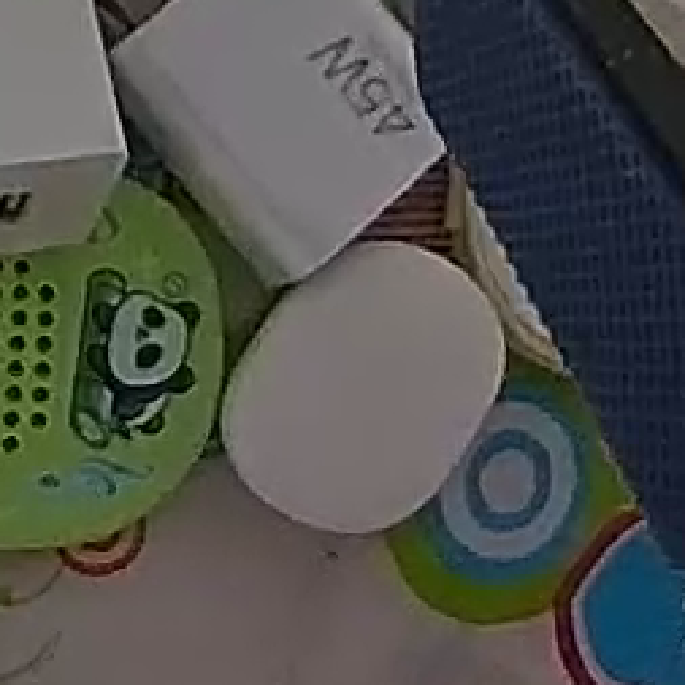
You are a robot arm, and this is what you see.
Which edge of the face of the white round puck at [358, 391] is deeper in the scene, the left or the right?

right

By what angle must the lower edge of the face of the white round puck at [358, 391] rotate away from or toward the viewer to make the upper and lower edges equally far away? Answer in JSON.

{"turn": "toward", "degrees": 2}

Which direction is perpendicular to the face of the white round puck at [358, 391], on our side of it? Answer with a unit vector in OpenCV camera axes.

(0.33, 0.01, -0.94)

